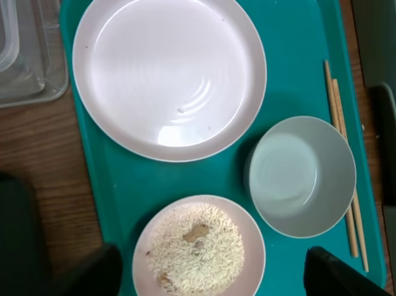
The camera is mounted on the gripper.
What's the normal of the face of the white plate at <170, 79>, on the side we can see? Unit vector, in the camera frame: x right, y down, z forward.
[0.21, -0.05, -0.98]
